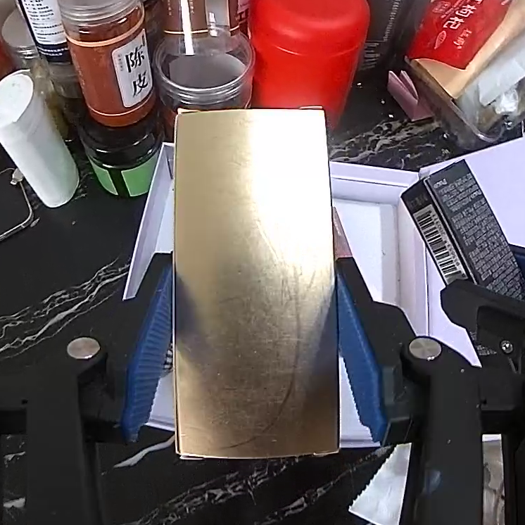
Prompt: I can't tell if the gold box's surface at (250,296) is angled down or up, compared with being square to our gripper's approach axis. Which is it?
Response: up

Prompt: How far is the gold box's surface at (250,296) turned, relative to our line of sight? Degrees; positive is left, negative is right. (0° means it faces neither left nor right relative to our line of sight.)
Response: -1

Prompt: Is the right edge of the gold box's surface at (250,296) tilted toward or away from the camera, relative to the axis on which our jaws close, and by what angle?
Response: 0°

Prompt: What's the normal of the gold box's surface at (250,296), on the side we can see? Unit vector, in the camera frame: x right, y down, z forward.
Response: x=0.04, y=-0.04, z=-1.00

